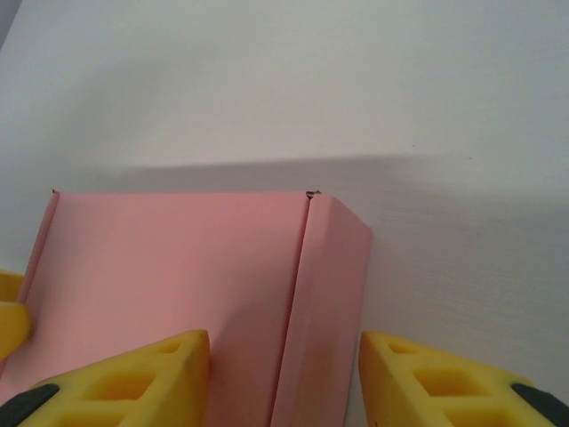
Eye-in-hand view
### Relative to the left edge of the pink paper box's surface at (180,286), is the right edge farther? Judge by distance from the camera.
No

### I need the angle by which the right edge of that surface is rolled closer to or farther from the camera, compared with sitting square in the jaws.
Closer by 30 degrees

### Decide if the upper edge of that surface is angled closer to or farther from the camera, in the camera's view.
Farther

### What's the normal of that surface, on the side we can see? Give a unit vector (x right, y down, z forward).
[-0.51, -0.27, -0.81]

